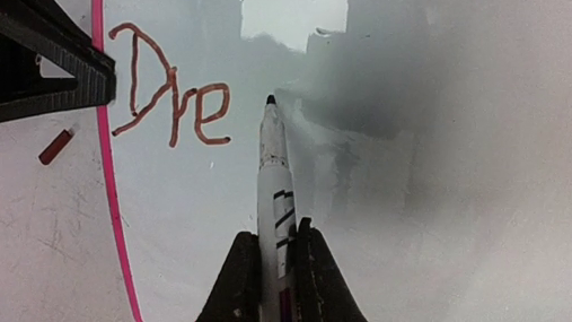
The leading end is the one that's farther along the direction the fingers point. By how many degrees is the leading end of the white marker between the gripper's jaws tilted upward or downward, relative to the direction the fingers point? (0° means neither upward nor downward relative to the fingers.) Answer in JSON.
{"direction": "up", "degrees": 1}
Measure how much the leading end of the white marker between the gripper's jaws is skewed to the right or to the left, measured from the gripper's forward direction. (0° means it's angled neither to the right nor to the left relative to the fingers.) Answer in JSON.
{"direction": "left", "degrees": 1}
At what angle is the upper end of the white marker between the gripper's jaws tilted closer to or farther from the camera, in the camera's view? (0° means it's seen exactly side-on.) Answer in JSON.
{"direction": "farther", "degrees": 43}
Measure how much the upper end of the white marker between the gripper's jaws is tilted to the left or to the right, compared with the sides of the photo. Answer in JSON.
{"direction": "left", "degrees": 2}
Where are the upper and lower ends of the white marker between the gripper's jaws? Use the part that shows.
(271, 95) and (279, 321)
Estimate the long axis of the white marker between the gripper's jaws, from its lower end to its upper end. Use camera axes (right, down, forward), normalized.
(-0.05, -0.69, 0.72)
